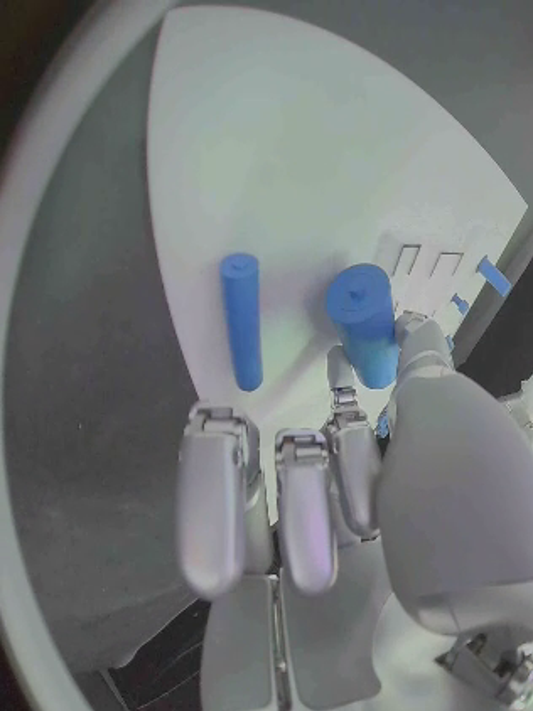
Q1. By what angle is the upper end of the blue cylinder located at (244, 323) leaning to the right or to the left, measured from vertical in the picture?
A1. to the left by 6 deg

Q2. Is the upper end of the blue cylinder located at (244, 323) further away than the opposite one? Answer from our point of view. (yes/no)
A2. no

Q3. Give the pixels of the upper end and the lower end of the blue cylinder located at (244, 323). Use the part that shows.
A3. (238, 253) and (253, 390)

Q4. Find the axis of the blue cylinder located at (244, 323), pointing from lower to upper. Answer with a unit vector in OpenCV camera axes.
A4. x=-0.08, y=-0.74, z=-0.67

